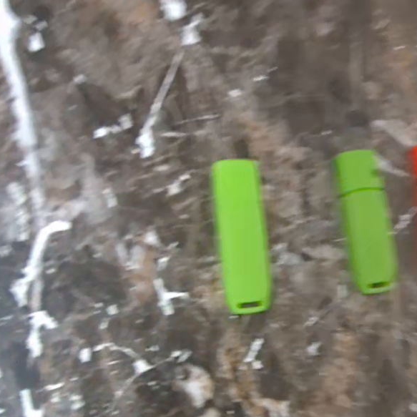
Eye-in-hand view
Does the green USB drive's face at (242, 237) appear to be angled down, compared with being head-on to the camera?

no

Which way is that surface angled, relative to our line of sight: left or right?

right

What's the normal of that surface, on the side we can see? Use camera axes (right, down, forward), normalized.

[0.23, -0.25, -0.94]

